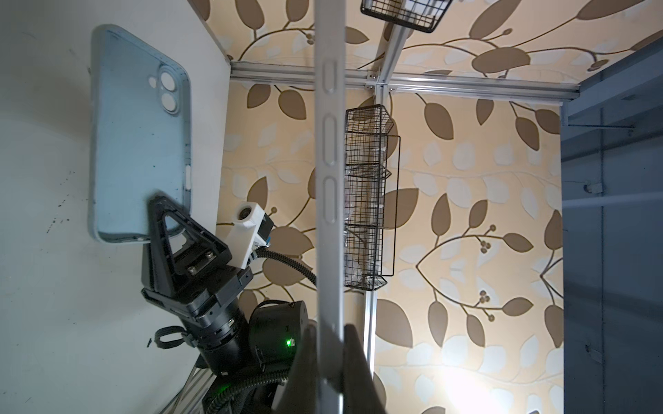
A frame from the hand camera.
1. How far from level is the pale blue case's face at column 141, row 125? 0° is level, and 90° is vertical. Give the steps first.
Normal (right, down, forward): (0.96, 0.10, -0.27)
Up: (1.00, 0.07, -0.01)
Result: 15°
